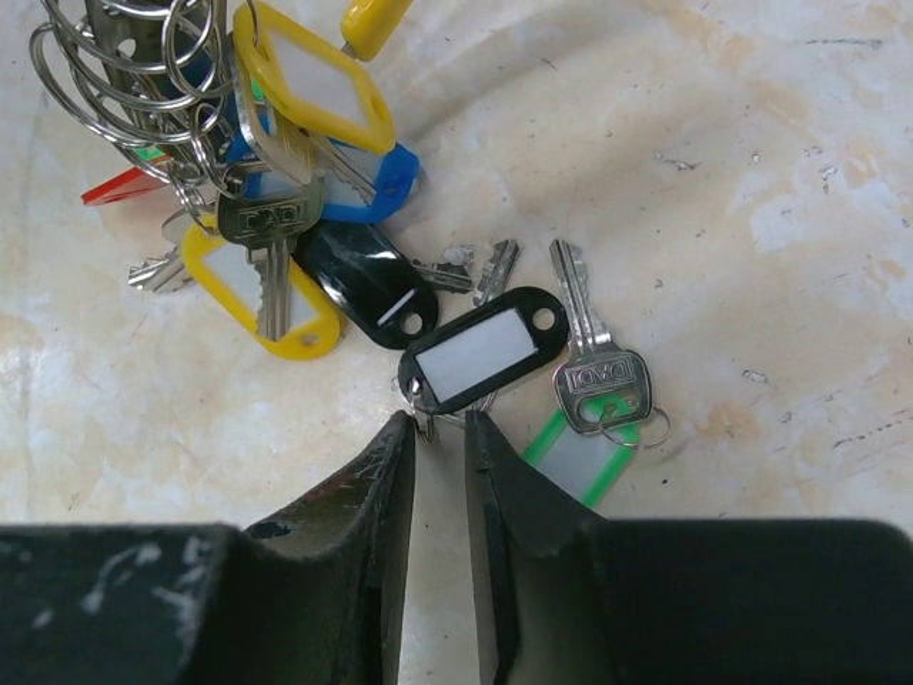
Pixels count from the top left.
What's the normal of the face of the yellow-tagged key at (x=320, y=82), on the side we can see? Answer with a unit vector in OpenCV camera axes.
(0.75, -0.34, -0.58)
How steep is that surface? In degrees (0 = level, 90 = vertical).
58°.
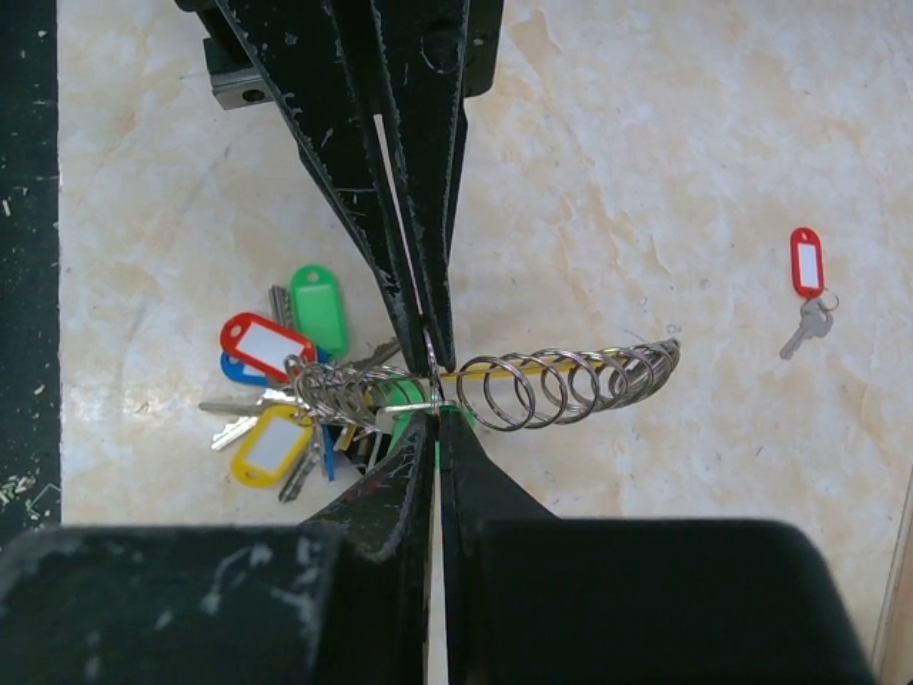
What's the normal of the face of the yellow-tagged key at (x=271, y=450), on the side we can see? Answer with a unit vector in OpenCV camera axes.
(0.33, -0.13, -0.93)
